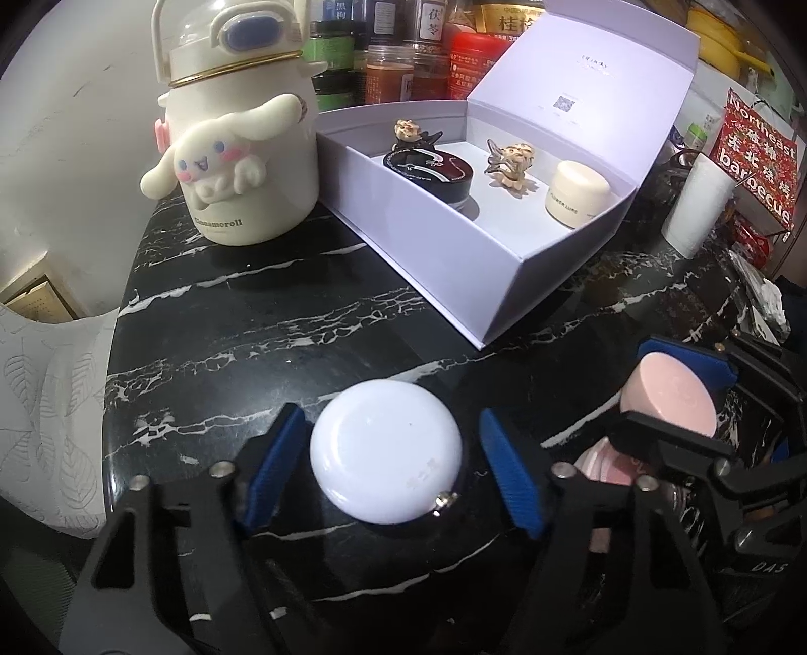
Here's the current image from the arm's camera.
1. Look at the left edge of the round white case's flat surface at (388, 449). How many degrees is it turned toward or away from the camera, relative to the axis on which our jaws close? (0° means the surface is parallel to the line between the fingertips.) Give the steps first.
Normal (right, down, forward): x=0.10, y=-0.59, z=-0.80
Line between the fingertips: x=1.00, y=0.01, z=0.04
Result: 4° toward the camera.
